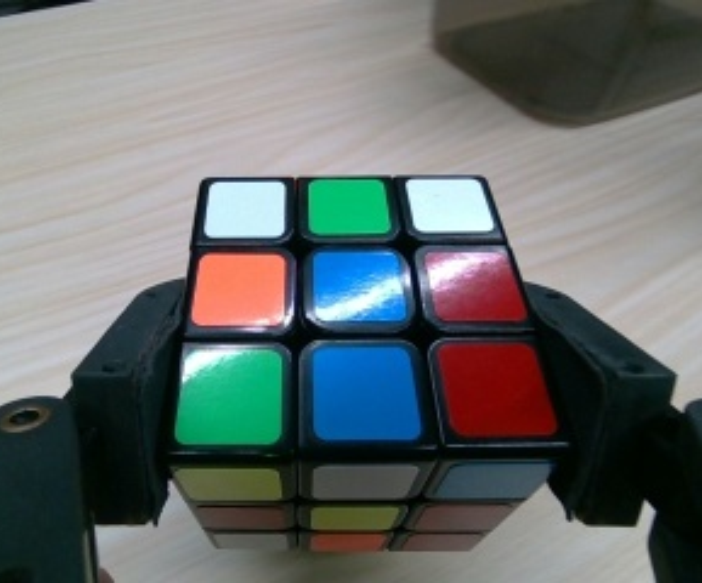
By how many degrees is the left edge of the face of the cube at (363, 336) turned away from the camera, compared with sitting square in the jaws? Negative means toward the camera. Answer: 0
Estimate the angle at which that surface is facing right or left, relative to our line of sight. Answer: Right by 6 degrees.
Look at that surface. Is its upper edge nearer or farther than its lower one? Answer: Farther.
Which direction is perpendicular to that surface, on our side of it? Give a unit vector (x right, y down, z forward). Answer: [0.07, -0.57, -0.82]
